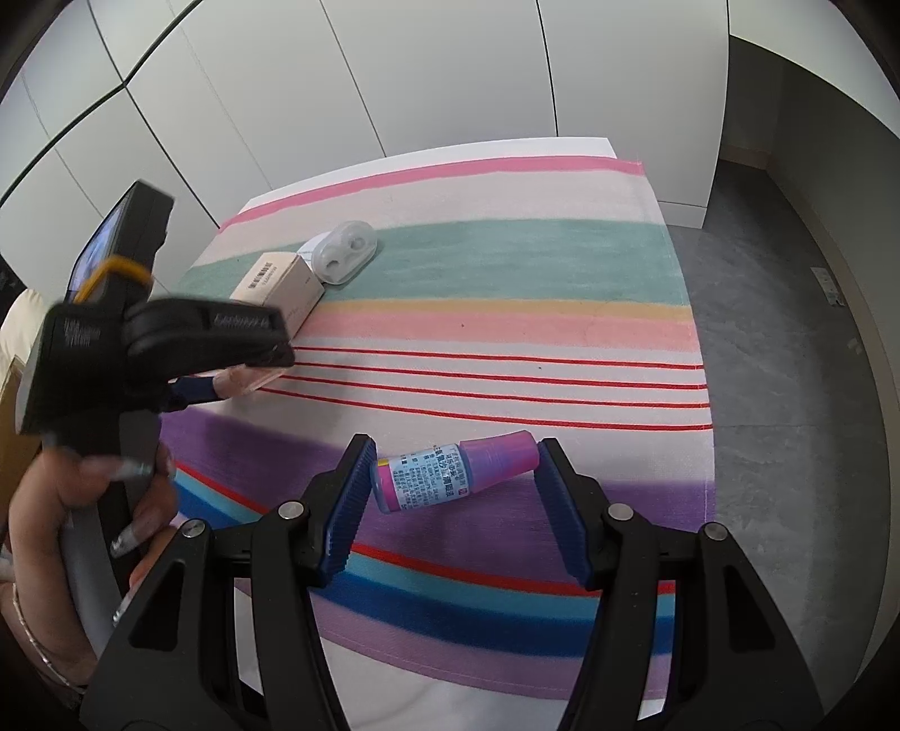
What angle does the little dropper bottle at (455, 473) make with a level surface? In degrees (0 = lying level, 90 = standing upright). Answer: 21°
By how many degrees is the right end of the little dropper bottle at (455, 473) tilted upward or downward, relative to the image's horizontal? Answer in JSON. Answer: {"direction": "up", "degrees": 16}
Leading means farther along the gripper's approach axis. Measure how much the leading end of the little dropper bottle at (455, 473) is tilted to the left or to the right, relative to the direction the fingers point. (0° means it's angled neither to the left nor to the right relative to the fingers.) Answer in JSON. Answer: {"direction": "right", "degrees": 71}
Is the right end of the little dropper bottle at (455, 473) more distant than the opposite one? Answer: yes
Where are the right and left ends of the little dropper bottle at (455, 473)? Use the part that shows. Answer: (537, 447) and (372, 494)
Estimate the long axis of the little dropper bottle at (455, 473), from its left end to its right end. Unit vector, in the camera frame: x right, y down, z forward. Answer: (0.94, -0.20, 0.27)
